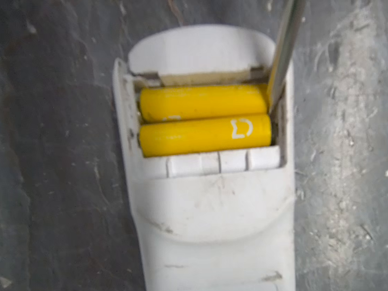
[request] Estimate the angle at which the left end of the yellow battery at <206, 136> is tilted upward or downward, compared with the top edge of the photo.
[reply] 6 degrees down
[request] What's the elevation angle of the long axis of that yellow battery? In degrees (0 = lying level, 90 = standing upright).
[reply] 3 degrees
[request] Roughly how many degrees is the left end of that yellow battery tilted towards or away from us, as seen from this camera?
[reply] 3 degrees away
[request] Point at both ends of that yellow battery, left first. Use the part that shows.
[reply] <140, 144> and <271, 129>
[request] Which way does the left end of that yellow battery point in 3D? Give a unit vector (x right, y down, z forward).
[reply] [-0.99, 0.12, 0.11]
